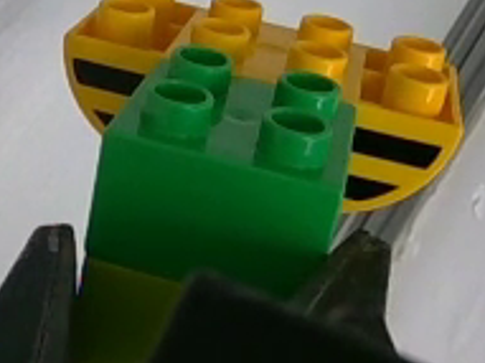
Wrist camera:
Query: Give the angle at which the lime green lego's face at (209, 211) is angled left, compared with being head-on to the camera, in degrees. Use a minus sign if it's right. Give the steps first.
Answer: Normal (right, down, forward): x=-0.12, y=0.43, z=-0.89
Result: 10
